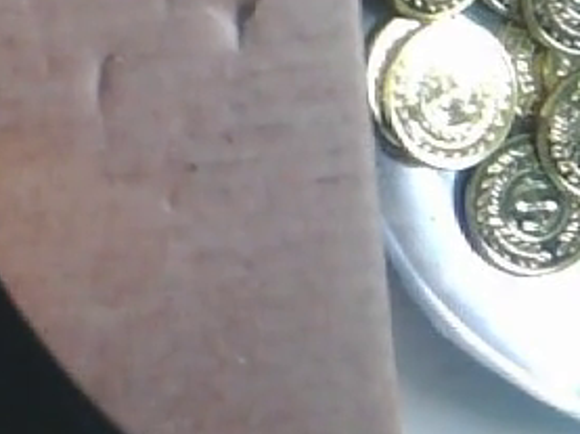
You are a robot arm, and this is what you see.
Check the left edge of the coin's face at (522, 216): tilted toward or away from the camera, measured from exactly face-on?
Toward

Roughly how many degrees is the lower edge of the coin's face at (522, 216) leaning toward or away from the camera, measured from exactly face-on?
Away by 13°

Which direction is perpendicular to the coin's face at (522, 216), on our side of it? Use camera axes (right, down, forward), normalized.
(0.42, 0.19, -0.89)

